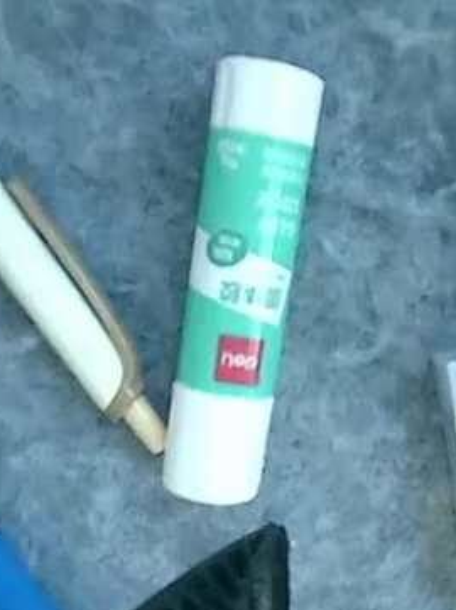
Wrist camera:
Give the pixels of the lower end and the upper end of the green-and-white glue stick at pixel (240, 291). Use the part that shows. (209, 504) and (272, 60)
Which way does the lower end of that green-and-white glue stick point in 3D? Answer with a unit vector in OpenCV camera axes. [-0.15, 0.98, 0.11]
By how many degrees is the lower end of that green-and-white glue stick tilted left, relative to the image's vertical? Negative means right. 8
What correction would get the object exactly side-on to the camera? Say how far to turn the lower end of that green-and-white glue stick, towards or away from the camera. Turn it towards the camera by 6 degrees.
